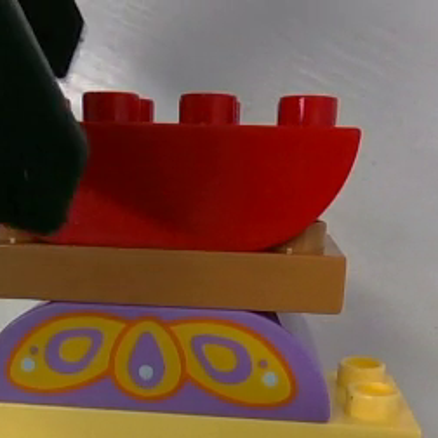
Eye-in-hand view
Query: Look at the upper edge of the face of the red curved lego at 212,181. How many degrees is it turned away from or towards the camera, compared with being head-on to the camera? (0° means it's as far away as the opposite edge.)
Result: 2° towards
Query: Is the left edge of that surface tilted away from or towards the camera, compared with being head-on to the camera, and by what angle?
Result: 4° away
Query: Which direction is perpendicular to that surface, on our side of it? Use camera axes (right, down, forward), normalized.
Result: [-0.06, 0.08, -0.99]
